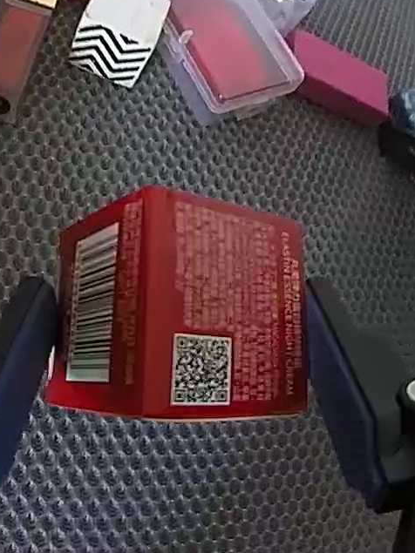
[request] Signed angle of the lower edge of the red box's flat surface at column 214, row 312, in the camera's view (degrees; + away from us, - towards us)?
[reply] -9
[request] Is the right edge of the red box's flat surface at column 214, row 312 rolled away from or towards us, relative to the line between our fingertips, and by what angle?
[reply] 28 degrees away from us
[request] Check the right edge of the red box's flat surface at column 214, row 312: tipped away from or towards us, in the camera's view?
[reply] away from us
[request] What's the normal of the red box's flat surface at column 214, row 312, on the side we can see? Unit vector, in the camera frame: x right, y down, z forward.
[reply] x=0.53, y=-0.18, z=-0.83
